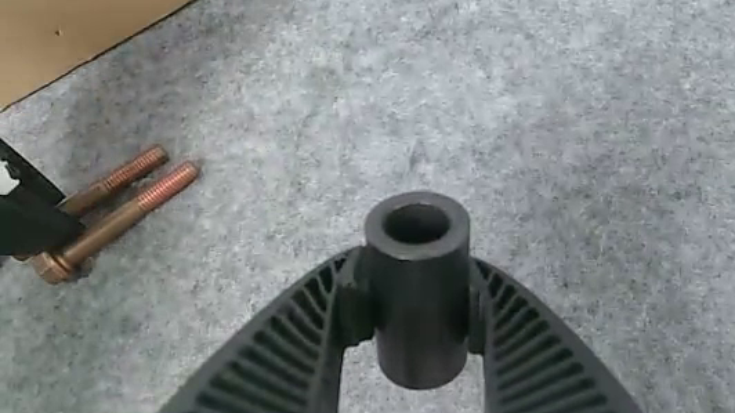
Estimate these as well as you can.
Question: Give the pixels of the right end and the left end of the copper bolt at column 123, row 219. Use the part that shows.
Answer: column 197, row 166 and column 43, row 277

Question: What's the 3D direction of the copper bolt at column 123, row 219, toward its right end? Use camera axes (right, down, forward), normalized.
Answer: (0.77, -0.63, 0.10)

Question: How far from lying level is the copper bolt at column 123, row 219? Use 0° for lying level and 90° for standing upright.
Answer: 4°.

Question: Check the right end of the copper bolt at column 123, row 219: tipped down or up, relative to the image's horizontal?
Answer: Up.

